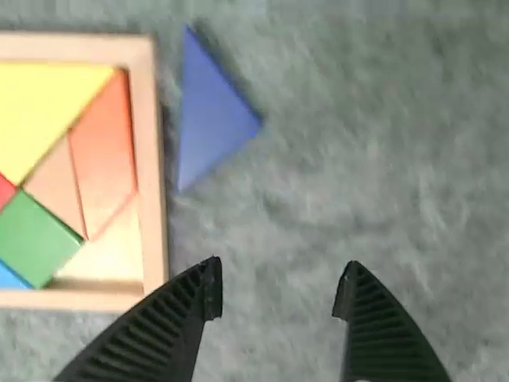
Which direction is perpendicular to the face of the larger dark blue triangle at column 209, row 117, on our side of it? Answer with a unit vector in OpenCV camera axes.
(-0.04, 0.29, -0.96)

